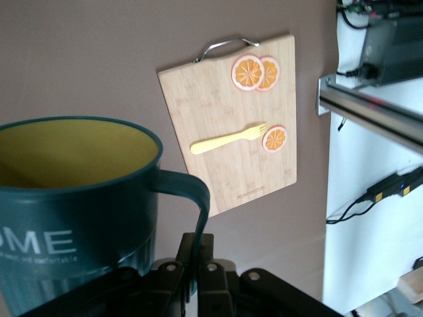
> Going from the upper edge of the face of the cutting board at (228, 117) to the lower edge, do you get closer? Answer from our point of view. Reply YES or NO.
NO
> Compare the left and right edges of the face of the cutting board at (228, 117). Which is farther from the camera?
the right edge
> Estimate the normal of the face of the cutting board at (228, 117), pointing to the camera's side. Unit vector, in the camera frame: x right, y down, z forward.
(0.31, 0.49, -0.81)
